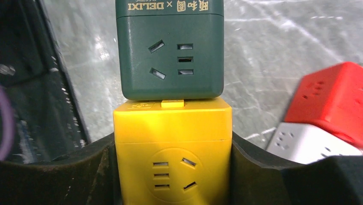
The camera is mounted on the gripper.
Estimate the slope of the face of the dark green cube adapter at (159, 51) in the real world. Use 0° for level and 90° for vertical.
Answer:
6 deg
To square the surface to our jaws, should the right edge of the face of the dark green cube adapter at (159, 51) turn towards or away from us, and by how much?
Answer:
turn it 2 deg towards us
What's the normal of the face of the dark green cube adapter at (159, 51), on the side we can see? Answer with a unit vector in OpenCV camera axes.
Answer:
[0.00, 0.13, -0.99]
